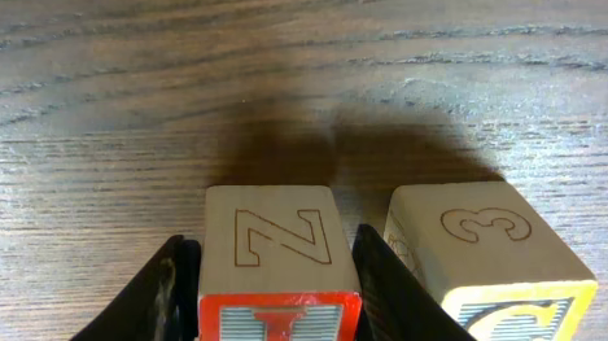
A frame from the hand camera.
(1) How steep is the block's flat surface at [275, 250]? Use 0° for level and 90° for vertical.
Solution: 89°
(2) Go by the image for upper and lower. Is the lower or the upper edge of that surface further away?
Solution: upper
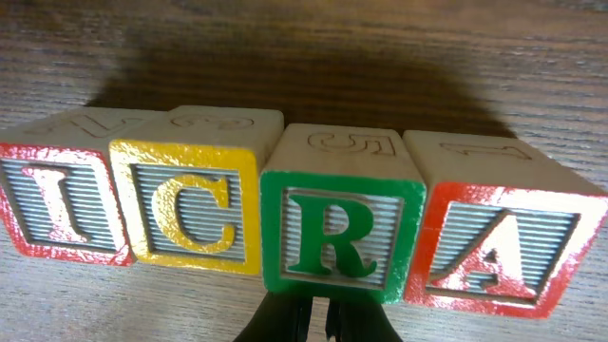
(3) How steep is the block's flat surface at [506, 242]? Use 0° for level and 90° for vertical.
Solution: 0°
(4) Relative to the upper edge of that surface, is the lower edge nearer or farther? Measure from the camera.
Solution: farther
